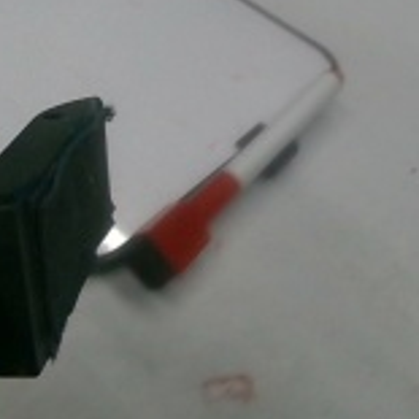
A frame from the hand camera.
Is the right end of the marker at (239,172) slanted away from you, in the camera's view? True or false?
true
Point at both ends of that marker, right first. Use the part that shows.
(339,74) and (136,274)
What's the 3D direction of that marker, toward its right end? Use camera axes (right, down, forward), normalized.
[0.56, -0.55, 0.62]
